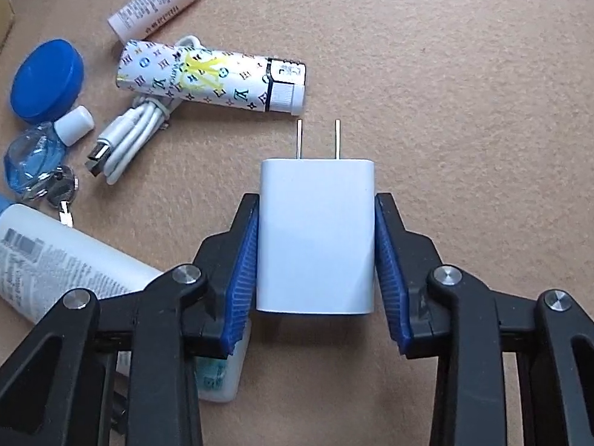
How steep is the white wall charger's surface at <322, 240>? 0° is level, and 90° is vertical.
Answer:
8°
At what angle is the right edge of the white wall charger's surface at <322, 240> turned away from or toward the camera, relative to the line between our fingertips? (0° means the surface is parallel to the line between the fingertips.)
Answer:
Toward the camera by 2°
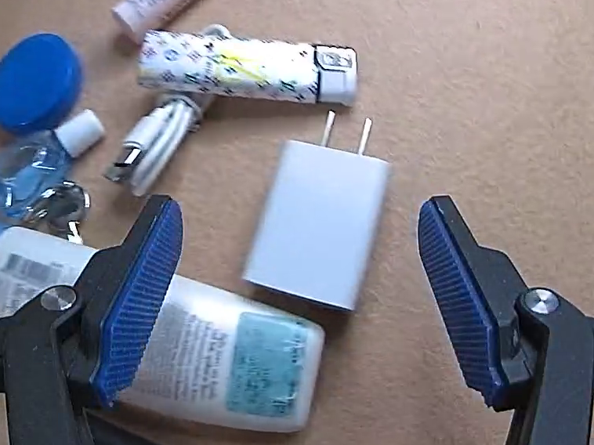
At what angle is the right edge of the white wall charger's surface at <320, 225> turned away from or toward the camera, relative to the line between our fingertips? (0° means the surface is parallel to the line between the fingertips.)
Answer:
Toward the camera by 8°
